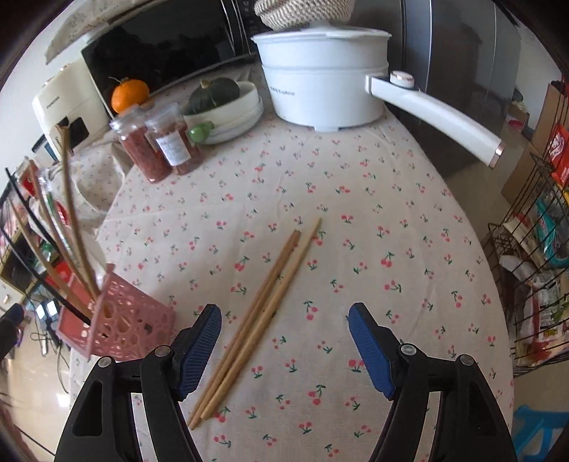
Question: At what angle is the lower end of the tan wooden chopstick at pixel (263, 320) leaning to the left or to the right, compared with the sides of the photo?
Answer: 30 degrees left

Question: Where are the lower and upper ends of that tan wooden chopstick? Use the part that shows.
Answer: (205, 420) and (320, 217)

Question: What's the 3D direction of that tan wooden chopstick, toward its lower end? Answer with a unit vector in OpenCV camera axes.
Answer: x=-0.46, y=0.75, z=-0.48

